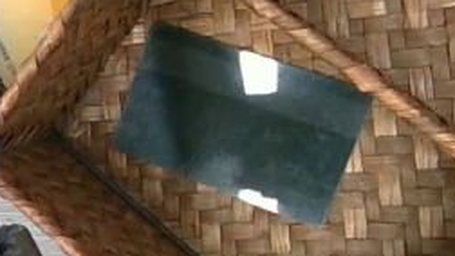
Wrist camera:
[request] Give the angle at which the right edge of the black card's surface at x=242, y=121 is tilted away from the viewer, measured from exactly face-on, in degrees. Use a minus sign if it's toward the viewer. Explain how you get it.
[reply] Normal (right, down, forward): [-0.14, 0.11, -0.98]
Result: -7
